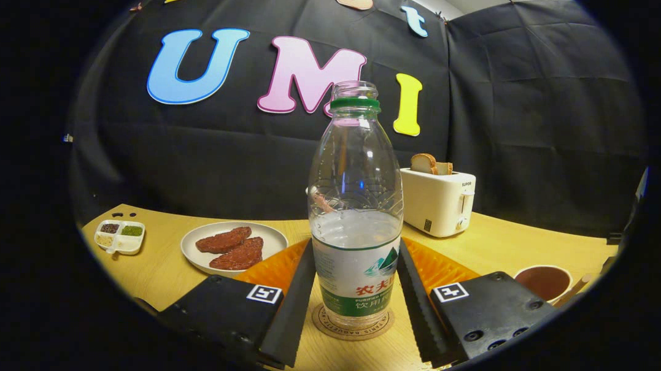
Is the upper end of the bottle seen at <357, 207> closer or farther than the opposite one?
closer

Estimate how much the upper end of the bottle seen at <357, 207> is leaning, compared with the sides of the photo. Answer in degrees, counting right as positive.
-1

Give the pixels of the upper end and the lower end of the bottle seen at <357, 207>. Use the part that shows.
<355, 81> and <360, 329>

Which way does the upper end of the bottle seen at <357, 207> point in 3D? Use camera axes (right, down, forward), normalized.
[-0.01, -1.00, -0.08]

